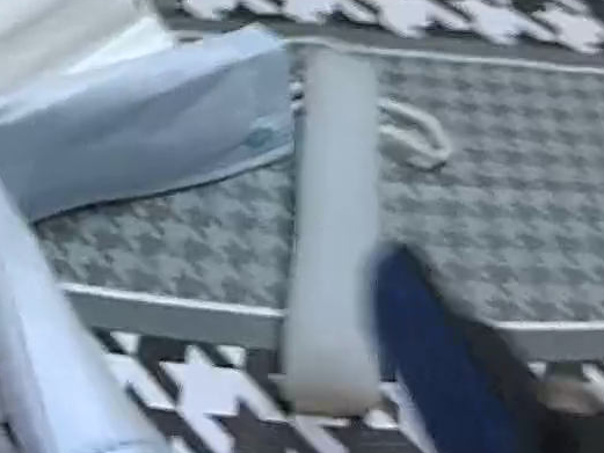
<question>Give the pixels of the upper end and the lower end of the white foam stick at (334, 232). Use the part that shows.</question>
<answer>(339, 48) and (319, 414)</answer>
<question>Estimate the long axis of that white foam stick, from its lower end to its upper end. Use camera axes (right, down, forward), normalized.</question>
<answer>[0.06, -0.80, 0.59]</answer>
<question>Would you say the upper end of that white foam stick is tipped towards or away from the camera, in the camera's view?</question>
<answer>away</answer>
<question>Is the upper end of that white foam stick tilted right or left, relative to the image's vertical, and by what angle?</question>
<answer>3 degrees right</answer>
